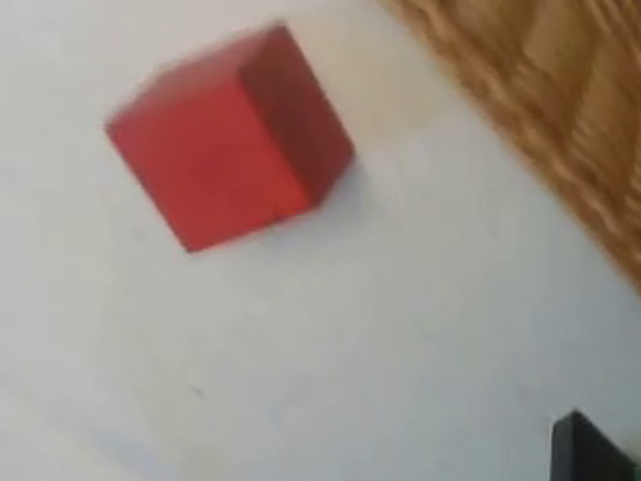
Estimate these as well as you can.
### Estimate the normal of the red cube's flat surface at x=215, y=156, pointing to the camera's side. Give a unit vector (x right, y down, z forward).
[-0.27, 0.47, -0.84]

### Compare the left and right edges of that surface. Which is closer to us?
the right edge

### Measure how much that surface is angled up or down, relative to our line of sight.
27 degrees down

